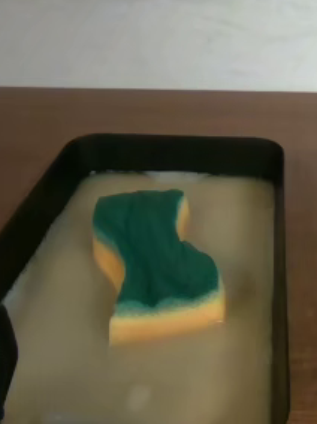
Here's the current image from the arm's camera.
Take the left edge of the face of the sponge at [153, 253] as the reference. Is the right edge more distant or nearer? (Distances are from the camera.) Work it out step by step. Normal (right, down, forward): [-0.10, -0.80, -0.60]
Result: nearer
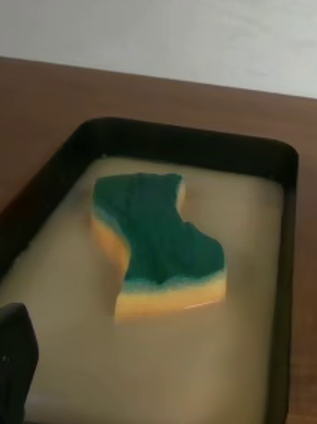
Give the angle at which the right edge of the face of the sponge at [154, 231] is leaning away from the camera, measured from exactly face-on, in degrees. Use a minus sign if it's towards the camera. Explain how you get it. Normal (right, down, forward): [-0.02, -0.79, -0.62]
Result: -2
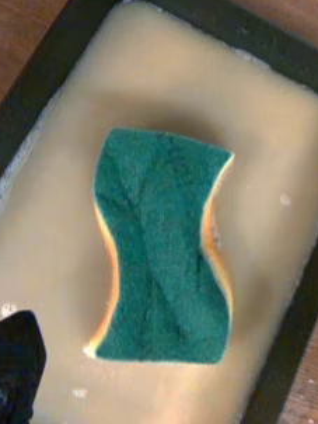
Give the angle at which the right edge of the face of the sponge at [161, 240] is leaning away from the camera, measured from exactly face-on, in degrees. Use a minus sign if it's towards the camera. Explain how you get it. Normal (right, down, forward): [0.01, -0.12, -0.99]
Result: 1
